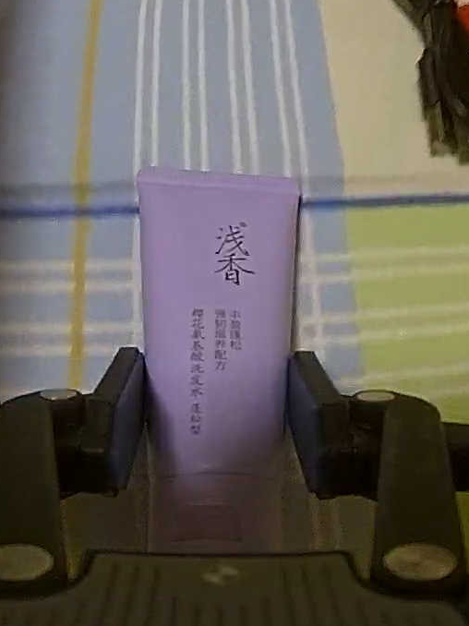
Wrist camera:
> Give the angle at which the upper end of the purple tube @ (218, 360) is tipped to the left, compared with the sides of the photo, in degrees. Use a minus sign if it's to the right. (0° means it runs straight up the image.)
-2
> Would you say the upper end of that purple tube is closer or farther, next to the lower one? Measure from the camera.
Closer
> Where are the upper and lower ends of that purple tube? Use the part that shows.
(224, 166) and (212, 553)
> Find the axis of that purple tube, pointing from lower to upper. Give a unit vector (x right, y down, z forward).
(0.03, -0.97, -0.24)
